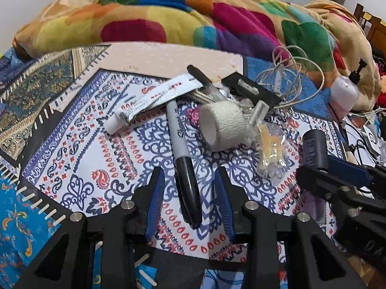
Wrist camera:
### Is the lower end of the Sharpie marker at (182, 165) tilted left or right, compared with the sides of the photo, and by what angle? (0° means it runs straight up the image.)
right by 11°

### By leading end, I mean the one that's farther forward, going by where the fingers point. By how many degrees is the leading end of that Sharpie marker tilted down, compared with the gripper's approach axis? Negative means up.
-39

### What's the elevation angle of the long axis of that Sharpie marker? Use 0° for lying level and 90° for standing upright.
2°

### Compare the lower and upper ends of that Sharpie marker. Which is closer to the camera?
the lower end

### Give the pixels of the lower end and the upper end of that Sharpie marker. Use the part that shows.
(195, 229) and (170, 100)

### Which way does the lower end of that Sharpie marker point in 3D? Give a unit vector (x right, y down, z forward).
(0.20, 0.85, -0.49)

